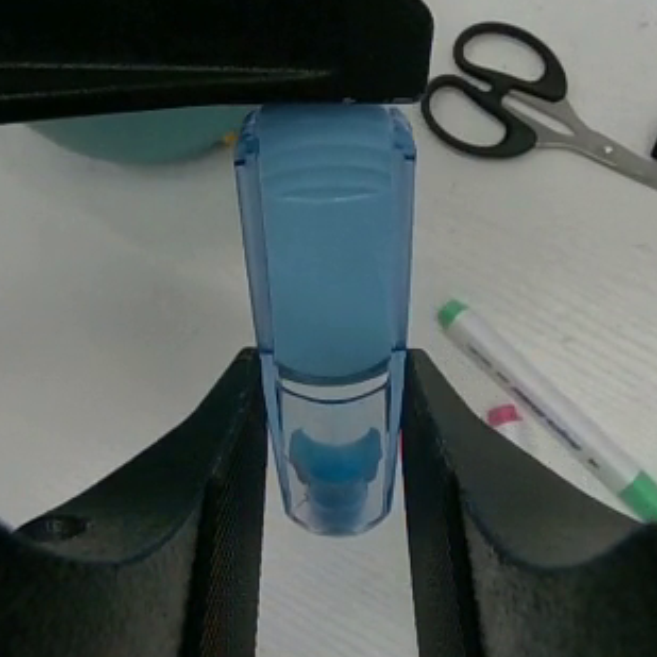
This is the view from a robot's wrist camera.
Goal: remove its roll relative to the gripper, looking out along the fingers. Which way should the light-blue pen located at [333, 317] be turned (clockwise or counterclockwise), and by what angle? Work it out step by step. Ends: upper [324, 105]; lower [342, 536]
Axis, lower to upper (right, down, forward): [-0.04, -0.85, -0.52]
Fingers: [0.01, -0.82, 0.57]
Result: Turn it clockwise by 2 degrees.
